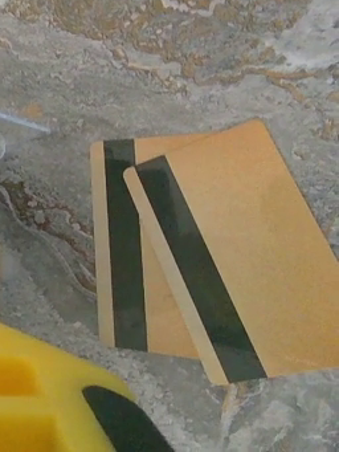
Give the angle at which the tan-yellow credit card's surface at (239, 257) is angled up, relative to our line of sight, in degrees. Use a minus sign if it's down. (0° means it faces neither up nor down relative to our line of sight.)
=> -5
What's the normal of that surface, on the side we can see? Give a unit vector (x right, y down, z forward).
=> [-0.17, 0.03, -0.98]
